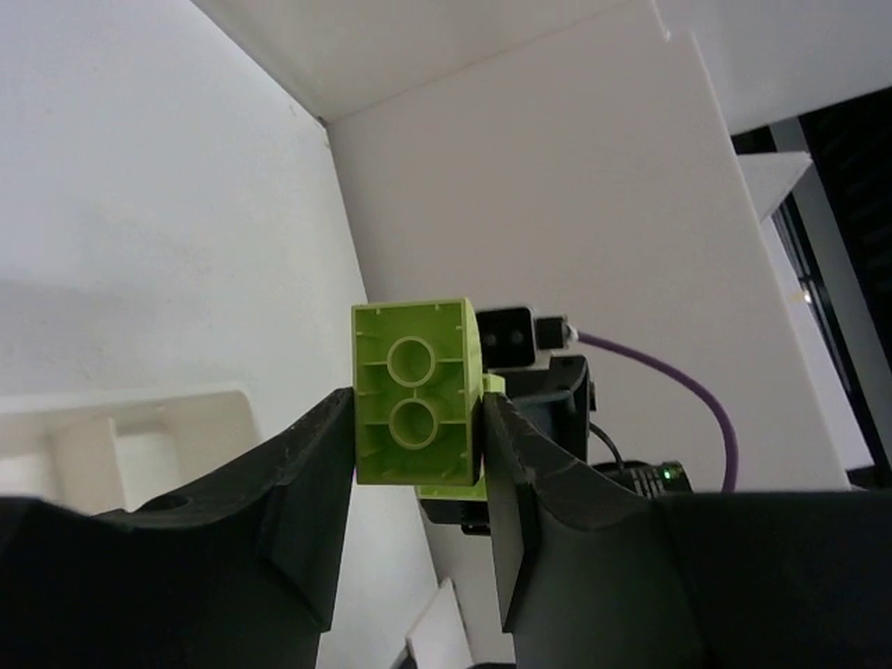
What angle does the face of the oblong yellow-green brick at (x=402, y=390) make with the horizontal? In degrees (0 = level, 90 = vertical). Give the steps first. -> Normal (right, down, forward): x=-0.15, y=-0.16, z=-0.98
Up: x=0.93, y=-0.28, z=-0.22
Result: 83°.
